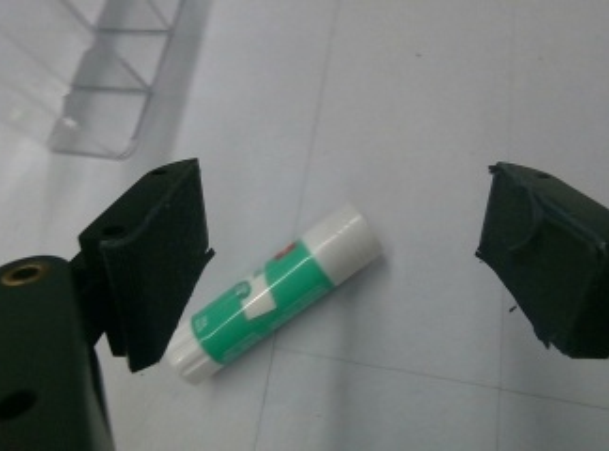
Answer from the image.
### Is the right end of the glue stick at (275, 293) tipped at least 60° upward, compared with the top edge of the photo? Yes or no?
no

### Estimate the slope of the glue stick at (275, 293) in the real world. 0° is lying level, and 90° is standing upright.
1°

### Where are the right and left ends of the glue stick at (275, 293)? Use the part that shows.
(366, 222) and (174, 371)

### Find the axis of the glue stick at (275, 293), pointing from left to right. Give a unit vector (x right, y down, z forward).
x=0.79, y=-0.61, z=-0.03

